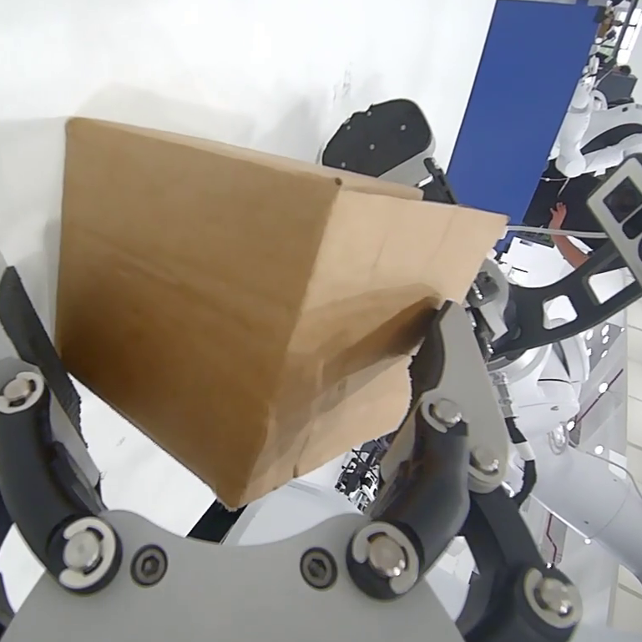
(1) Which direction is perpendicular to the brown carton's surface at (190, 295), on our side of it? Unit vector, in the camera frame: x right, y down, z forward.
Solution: (-0.37, 0.28, -0.89)
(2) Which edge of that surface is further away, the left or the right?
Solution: The left edge.
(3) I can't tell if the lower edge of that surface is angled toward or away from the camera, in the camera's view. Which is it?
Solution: Away from the camera.
